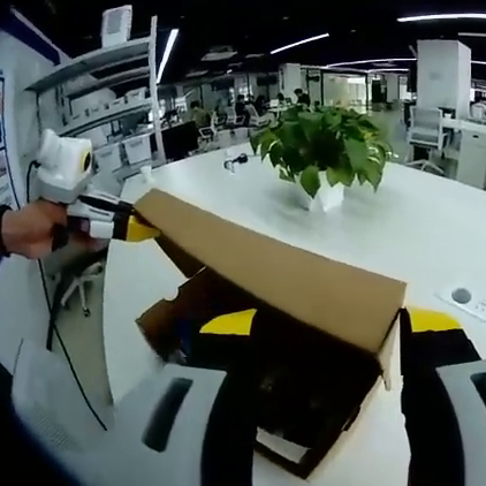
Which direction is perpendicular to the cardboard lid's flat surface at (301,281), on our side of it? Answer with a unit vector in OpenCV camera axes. x=-0.41, y=-0.67, z=-0.62
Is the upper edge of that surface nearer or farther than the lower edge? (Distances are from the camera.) Farther
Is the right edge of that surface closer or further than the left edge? Closer
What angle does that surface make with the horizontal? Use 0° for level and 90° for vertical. 15 degrees
